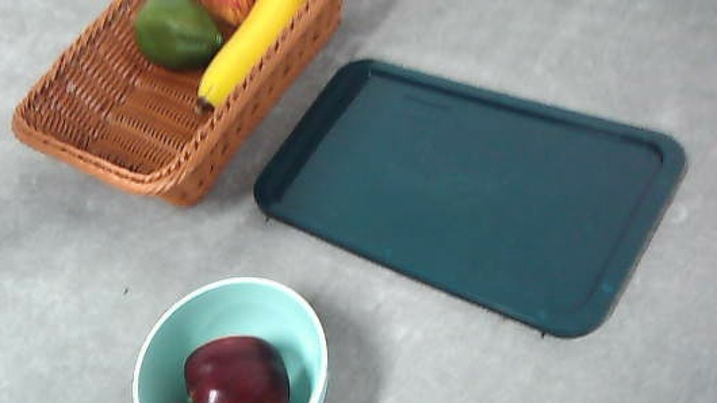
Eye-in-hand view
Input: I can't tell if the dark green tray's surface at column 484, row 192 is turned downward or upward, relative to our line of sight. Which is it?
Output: up
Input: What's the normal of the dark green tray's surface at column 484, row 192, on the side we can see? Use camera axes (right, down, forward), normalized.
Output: x=-0.18, y=-0.61, z=-0.77
